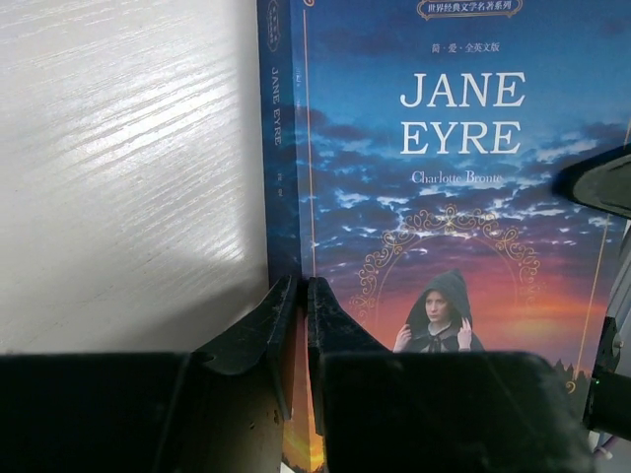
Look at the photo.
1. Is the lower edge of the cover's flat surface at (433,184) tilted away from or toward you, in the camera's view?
Away.
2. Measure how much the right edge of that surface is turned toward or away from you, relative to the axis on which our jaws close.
Away by 7 degrees.
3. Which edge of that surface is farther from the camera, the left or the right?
Right.
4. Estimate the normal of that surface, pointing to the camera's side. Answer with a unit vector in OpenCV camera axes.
(0.12, 0.31, -0.94)
